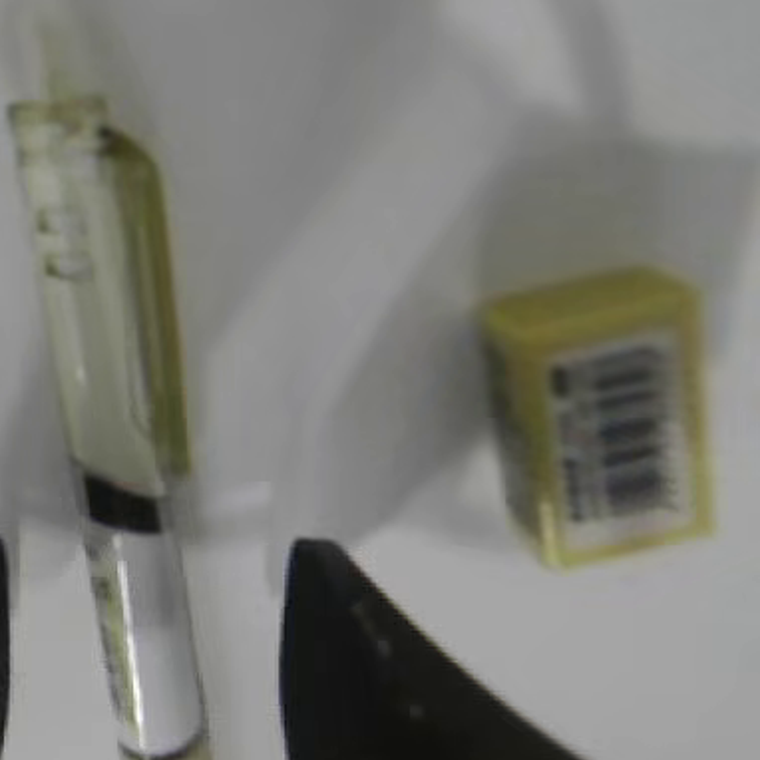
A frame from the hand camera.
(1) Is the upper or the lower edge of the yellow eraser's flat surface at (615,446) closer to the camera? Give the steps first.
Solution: Normal (right, down, forward): (0.25, 0.31, -0.92)
Result: the upper edge
